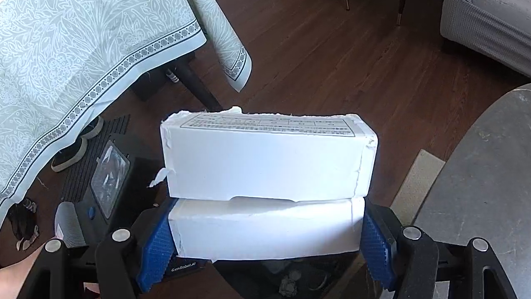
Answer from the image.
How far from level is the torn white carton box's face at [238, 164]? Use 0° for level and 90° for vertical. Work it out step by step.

Normal (right, down, forward): (-0.09, 0.34, -0.94)
Up: (-0.23, -0.52, -0.82)
Result: 52 deg

